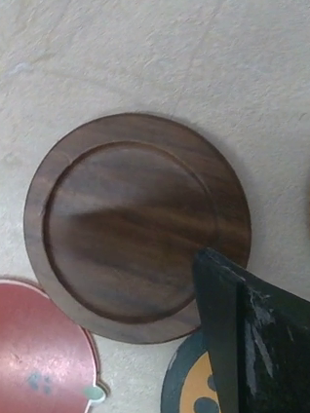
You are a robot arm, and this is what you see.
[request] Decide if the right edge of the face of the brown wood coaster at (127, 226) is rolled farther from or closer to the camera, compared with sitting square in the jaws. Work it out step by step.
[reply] Normal (right, down, forward): [-0.24, 0.13, -0.96]
Line between the fingertips: [0.99, 0.00, 0.14]
Result: Closer to the camera.
